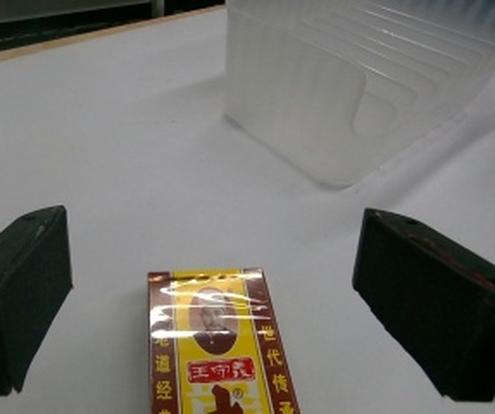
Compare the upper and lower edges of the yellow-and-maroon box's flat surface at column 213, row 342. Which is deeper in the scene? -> upper
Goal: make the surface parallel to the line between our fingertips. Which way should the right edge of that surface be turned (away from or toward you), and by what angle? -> turn it toward me by 1 deg
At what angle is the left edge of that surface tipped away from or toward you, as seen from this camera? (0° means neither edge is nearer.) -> toward by 6 deg
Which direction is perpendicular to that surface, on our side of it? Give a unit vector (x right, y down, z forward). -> (0.15, -0.72, -0.68)
